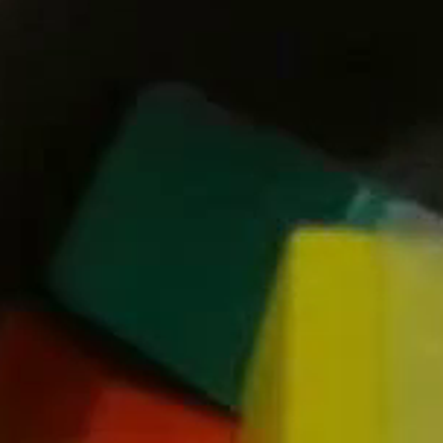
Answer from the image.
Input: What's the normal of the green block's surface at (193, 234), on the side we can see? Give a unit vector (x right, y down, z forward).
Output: [-0.42, -0.20, -0.88]
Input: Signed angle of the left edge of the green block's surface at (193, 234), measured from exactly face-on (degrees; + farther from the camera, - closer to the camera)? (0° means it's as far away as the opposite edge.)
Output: 26
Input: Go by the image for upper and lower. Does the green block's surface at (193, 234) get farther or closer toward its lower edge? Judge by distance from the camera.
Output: closer
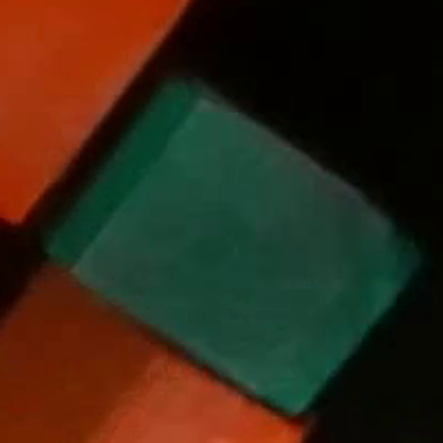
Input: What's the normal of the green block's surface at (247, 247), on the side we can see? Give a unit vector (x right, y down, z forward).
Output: [0.20, 0.28, -0.94]
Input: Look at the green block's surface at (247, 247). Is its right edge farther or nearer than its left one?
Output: farther
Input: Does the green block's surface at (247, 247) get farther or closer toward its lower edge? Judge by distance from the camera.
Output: farther
